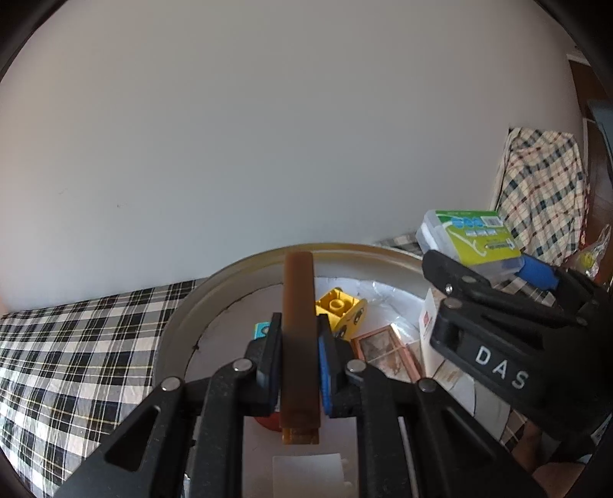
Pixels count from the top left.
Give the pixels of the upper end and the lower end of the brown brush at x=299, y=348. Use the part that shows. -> x=297, y=251 and x=302, y=444
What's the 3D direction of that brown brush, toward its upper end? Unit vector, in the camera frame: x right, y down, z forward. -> (-0.04, -0.75, 0.66)
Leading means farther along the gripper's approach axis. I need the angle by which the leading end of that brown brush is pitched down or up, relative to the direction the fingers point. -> 36 degrees up
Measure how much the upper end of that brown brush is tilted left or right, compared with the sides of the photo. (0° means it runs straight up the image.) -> 1 degree left
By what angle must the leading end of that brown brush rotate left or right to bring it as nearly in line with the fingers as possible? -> turn it 1 degree right
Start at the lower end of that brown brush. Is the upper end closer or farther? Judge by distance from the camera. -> farther
